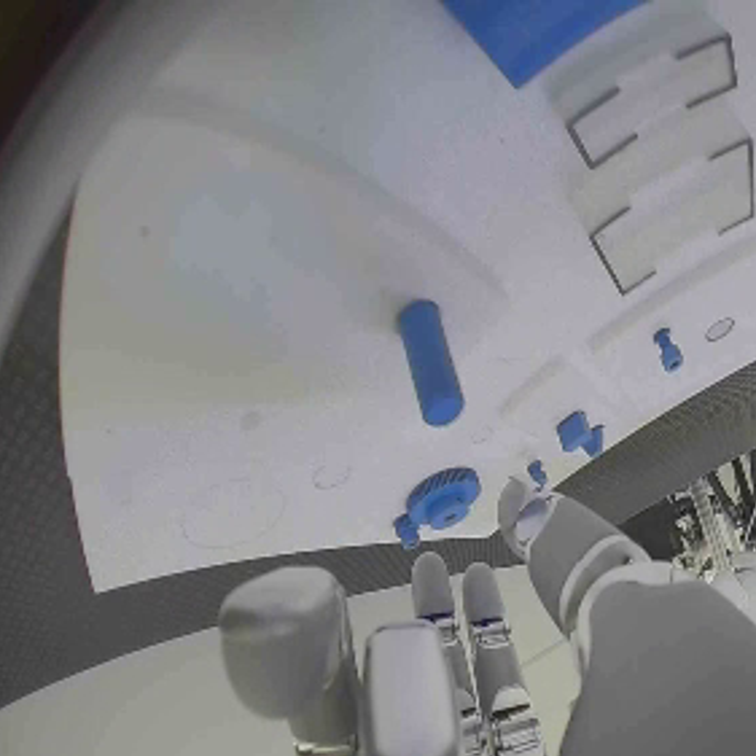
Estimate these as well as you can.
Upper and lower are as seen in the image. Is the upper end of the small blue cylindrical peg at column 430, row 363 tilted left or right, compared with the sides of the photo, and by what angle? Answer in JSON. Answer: {"direction": "left", "degrees": 15}
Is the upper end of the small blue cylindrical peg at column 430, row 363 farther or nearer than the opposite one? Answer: farther
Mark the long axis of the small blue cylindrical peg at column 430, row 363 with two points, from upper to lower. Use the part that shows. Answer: column 414, row 302 and column 447, row 423
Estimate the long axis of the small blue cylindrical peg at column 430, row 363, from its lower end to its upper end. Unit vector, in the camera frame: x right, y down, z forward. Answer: [-0.20, -0.72, 0.67]
